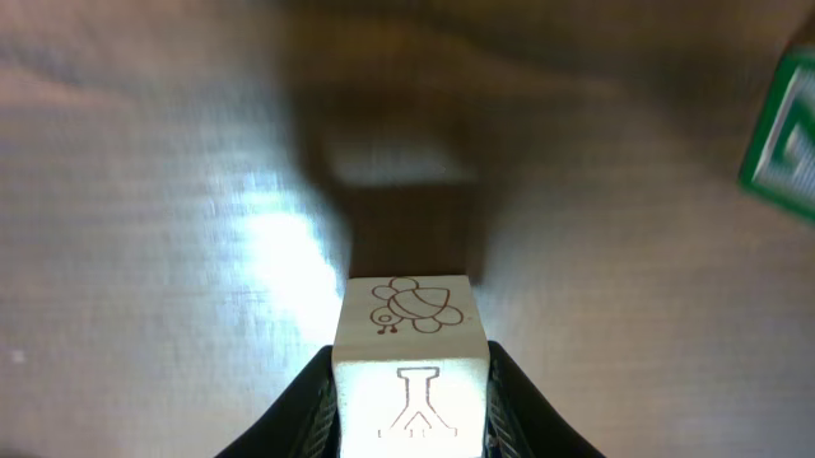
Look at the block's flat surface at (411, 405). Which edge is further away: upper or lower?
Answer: Lower
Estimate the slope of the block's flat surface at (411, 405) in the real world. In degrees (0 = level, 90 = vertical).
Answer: 9 degrees
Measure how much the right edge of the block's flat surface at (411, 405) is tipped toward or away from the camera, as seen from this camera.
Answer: Away by 4 degrees
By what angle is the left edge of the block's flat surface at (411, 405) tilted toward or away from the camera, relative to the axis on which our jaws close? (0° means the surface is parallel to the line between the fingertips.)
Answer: Toward by 2 degrees
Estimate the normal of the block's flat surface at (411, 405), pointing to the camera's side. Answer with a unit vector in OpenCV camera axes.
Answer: [0.04, 0.33, -0.94]
